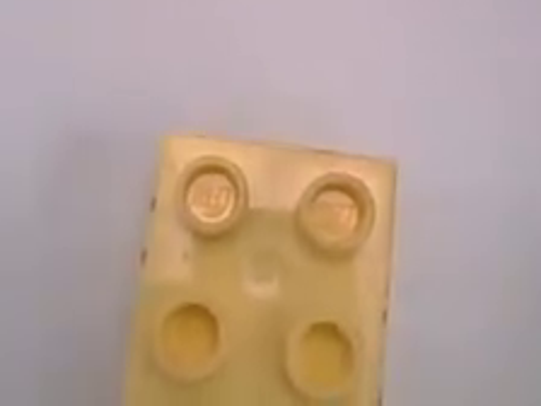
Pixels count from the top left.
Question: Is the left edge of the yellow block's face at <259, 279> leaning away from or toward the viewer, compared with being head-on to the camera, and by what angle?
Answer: 0°

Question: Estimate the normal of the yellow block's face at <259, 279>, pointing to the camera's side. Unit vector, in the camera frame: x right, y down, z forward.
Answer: [0.01, -0.04, -1.00]

